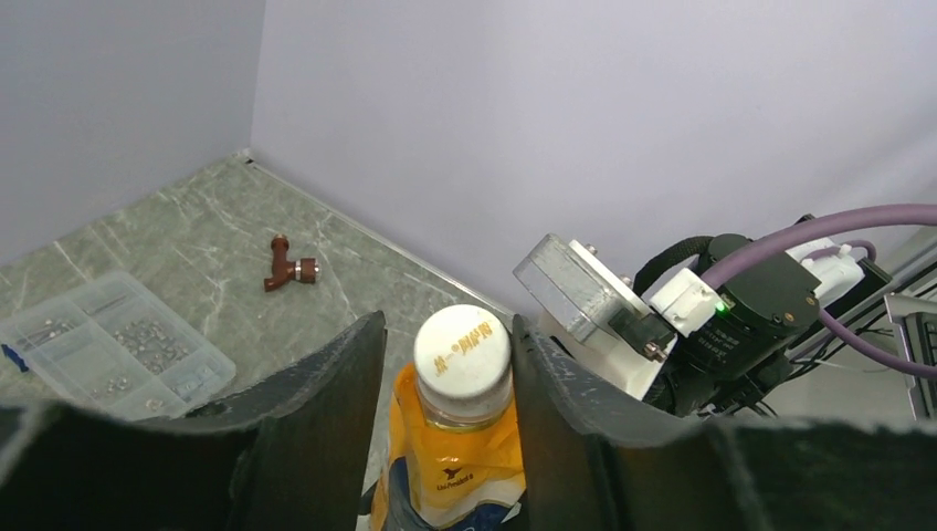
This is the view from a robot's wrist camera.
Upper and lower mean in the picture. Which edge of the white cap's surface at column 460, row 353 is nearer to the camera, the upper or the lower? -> Lower
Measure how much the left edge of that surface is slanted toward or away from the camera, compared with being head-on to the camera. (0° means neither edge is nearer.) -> 4° away
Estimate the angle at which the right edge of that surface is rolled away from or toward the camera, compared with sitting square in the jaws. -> 3° toward
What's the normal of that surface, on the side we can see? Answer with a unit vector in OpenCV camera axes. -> [-0.05, -0.43, -0.90]
